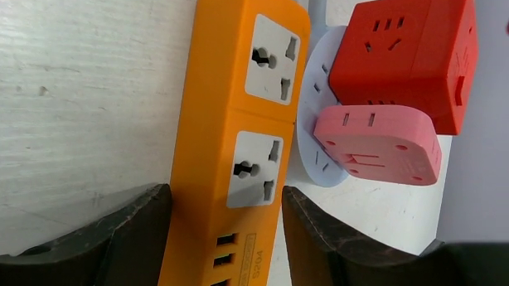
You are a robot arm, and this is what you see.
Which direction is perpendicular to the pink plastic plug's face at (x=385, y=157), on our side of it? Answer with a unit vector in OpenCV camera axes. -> (-0.30, 0.89, -0.33)
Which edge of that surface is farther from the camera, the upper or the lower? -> the lower edge
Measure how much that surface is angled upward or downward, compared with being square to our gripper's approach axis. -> 22 deg downward
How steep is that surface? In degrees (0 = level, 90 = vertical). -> 84 deg
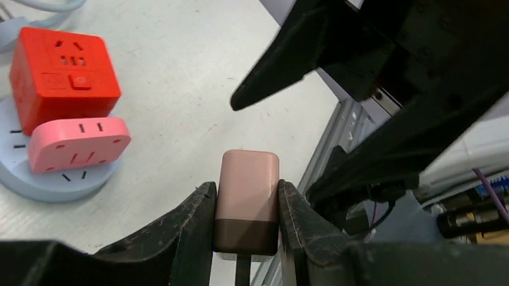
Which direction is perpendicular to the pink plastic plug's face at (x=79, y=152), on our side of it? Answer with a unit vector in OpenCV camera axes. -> (0.41, 0.87, -0.27)
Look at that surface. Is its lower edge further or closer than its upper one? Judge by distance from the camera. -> further
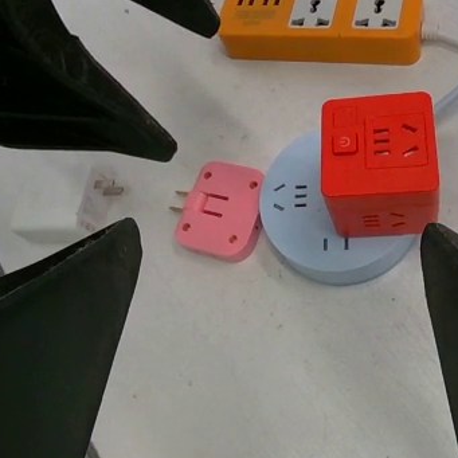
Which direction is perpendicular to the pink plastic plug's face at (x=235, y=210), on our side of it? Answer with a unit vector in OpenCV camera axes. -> (-0.35, -0.36, -0.87)
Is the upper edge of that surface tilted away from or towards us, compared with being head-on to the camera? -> away from us
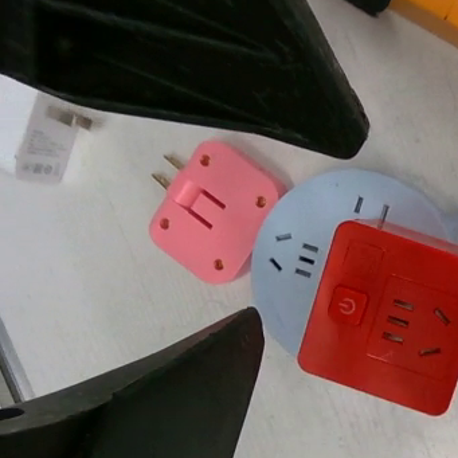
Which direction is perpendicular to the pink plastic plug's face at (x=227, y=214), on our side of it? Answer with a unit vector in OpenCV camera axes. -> (-0.45, 0.02, -0.89)
